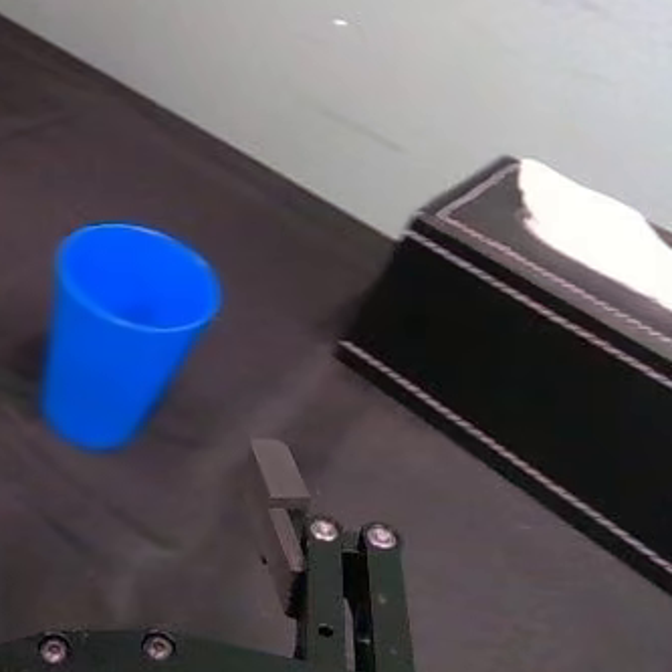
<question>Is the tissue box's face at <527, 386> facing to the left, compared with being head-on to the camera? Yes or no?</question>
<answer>Yes</answer>
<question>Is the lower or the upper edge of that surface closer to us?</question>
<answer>The upper edge</answer>
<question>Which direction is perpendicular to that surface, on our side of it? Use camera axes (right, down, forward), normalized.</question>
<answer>[-0.47, 0.39, -0.79]</answer>
